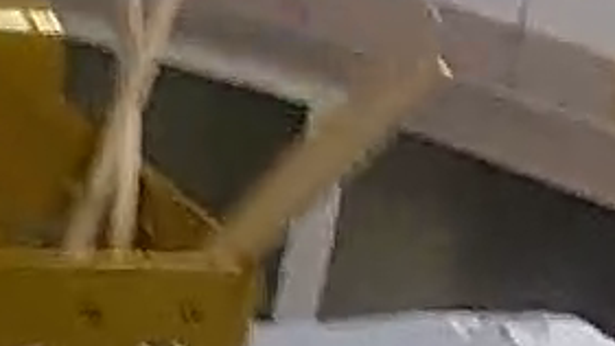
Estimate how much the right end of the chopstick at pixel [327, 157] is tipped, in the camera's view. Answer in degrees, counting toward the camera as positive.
20
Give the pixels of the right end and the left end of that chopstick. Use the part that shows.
[437, 53] and [215, 260]
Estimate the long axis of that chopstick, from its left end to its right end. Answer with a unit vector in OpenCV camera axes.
x=0.70, y=-0.62, z=-0.35
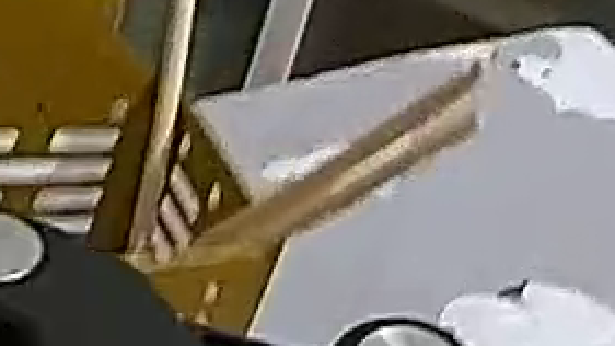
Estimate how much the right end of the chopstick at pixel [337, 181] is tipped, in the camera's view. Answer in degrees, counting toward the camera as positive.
22
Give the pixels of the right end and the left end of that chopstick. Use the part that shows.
[499, 79] and [169, 273]
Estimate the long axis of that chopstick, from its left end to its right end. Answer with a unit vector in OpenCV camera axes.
x=0.81, y=-0.45, z=-0.38
